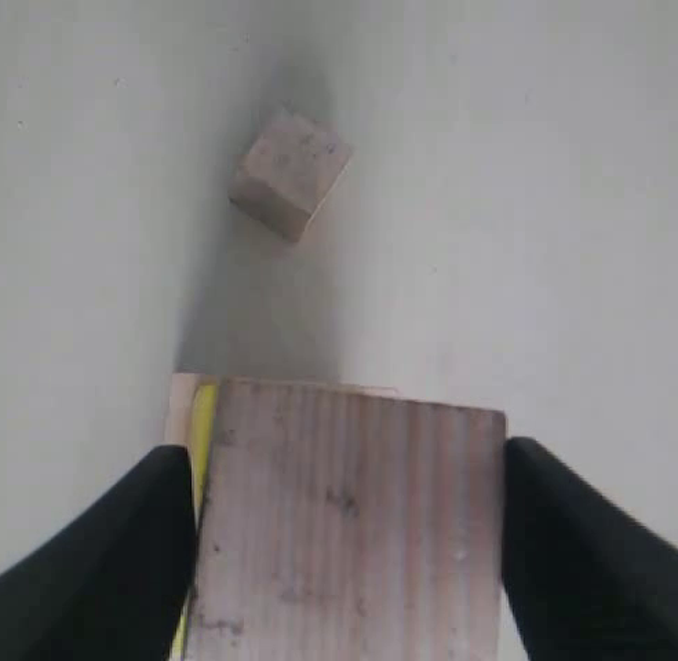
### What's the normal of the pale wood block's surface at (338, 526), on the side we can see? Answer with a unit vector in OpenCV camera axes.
(0.05, -0.21, -0.98)

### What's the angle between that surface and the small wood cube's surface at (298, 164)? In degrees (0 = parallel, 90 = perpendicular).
9 deg

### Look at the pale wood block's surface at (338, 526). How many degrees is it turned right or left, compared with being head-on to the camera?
3 deg right

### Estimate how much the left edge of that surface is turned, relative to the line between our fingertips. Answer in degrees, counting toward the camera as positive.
1

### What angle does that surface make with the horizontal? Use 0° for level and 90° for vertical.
11 deg

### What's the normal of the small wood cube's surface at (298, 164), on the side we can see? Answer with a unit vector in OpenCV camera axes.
(0.20, -0.18, -0.96)

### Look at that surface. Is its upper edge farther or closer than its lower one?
Farther

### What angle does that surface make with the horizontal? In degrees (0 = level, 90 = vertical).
3 deg

